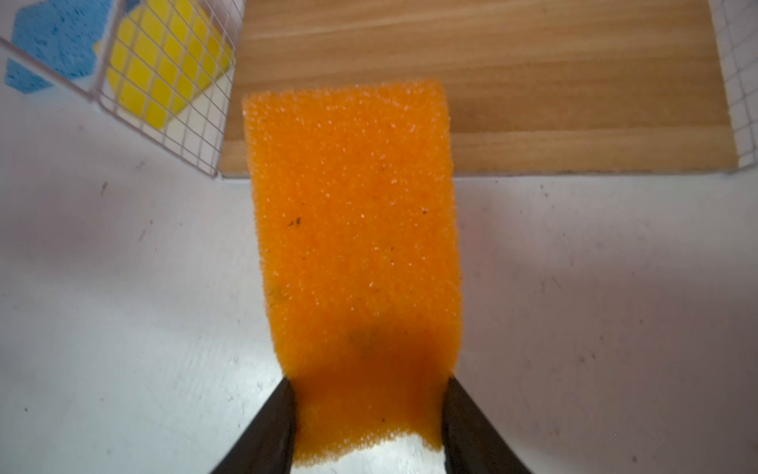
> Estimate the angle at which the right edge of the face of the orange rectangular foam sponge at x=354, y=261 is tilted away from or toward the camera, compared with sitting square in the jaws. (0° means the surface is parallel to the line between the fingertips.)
0 deg.
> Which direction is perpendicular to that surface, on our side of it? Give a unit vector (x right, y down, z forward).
[0.06, -0.02, -1.00]
